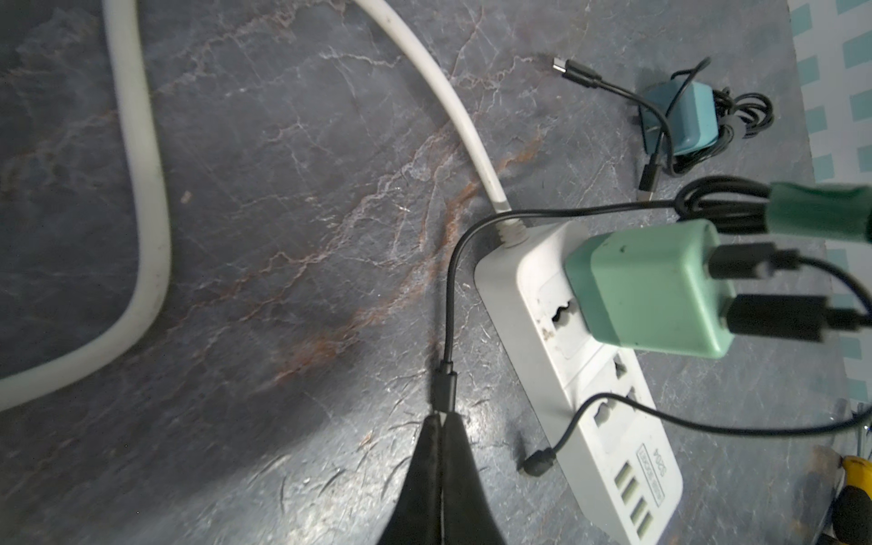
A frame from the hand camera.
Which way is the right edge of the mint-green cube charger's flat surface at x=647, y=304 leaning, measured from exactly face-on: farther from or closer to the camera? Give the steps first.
Normal (right, down, forward): [-0.74, 0.49, -0.46]
Result: closer
